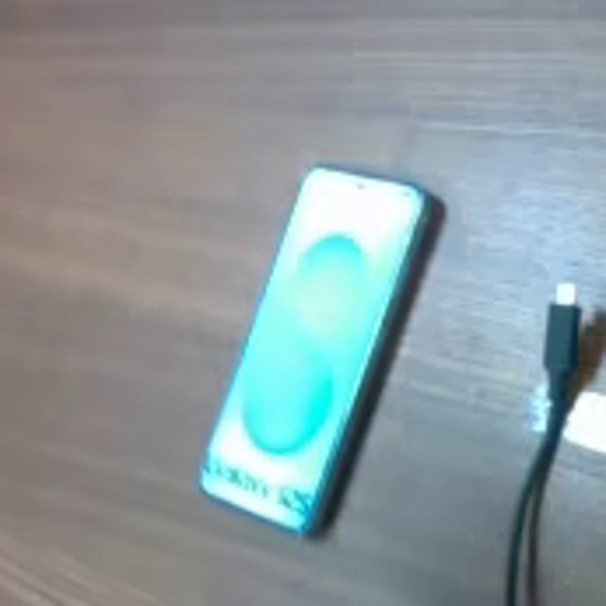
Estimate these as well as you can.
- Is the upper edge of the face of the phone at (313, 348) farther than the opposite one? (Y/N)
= Y
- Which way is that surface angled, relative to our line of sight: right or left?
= Left.
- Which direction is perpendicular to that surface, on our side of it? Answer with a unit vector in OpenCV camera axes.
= (-0.68, -0.33, -0.66)
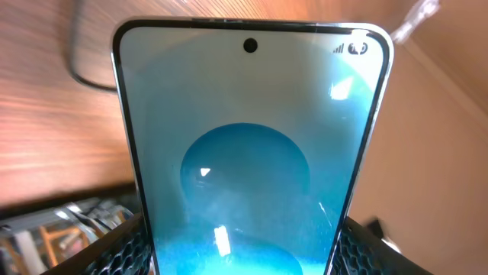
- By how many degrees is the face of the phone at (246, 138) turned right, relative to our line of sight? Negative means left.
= -1
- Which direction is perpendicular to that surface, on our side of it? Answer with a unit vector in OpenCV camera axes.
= (-0.03, 0.43, -0.90)
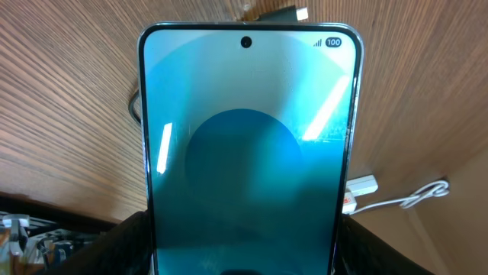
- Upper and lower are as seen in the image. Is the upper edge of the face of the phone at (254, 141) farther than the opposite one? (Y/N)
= N
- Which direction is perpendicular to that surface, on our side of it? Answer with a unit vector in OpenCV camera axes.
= (-0.02, 0.33, -0.94)
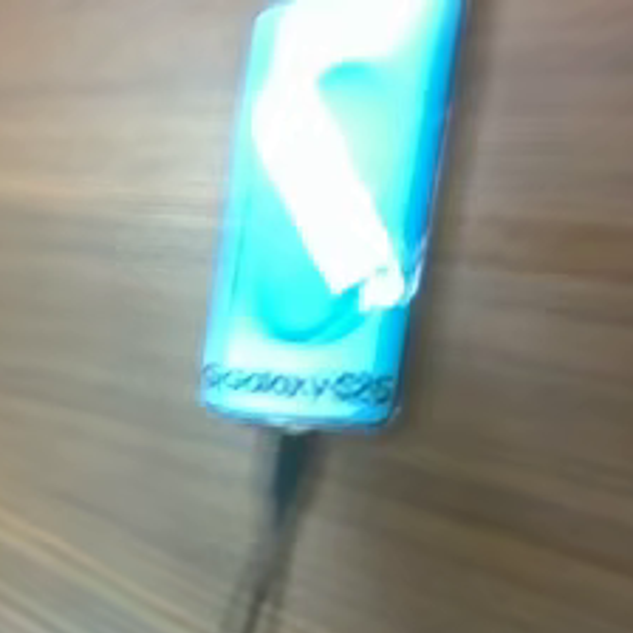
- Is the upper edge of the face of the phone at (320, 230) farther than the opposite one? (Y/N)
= Y
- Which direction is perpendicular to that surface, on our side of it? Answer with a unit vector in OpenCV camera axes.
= (-0.47, -0.25, -0.85)
